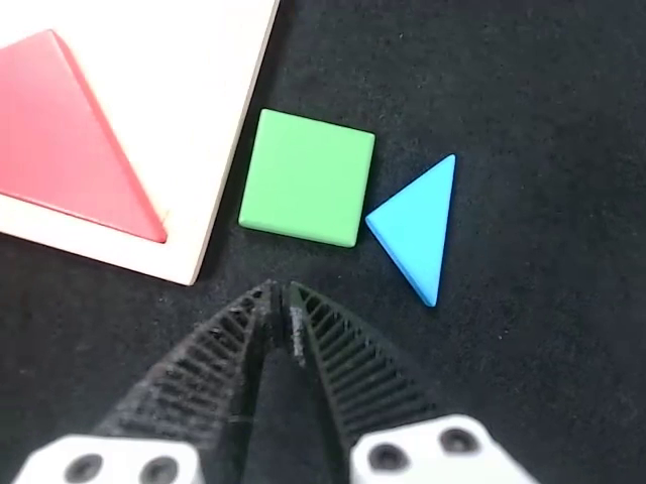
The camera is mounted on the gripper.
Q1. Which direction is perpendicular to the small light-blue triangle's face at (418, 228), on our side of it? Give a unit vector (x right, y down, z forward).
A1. (0.08, -0.05, -1.00)

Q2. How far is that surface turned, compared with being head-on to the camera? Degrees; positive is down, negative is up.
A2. -5

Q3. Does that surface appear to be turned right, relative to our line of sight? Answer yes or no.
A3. yes

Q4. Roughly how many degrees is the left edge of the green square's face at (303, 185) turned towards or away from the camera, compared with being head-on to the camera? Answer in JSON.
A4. {"direction": "towards", "degrees": 3}

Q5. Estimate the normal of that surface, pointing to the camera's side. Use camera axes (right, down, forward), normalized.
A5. (0.10, -0.04, -0.99)

